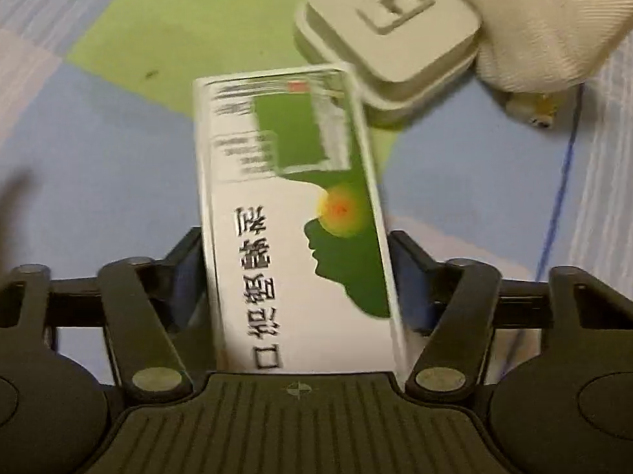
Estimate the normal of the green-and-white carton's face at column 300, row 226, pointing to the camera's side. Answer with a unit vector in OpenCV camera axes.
[0.04, -0.29, -0.96]
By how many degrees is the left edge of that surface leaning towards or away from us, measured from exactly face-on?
1 degree towards us
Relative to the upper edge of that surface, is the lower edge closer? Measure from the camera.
Yes
